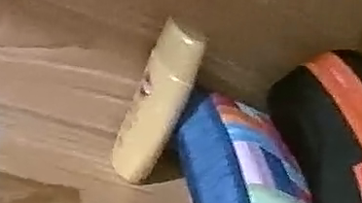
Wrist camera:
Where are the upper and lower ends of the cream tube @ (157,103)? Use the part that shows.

(187,28) and (122,177)

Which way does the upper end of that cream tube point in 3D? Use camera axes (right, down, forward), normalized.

[0.41, -0.81, -0.42]

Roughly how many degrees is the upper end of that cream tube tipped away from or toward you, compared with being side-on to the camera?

26° toward me

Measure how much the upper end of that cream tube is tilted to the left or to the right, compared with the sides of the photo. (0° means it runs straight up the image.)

24° to the right

